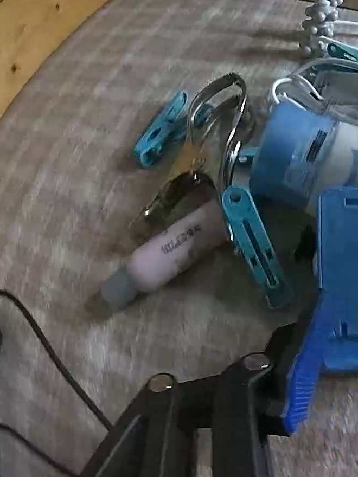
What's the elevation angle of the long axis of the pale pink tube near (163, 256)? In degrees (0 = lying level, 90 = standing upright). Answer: 7°
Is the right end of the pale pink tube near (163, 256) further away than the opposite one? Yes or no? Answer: no
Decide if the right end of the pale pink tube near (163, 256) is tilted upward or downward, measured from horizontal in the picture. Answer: up
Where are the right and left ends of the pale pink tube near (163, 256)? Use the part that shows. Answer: (224, 213) and (105, 301)
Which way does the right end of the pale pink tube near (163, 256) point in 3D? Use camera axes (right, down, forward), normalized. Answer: [0.82, -0.54, -0.17]
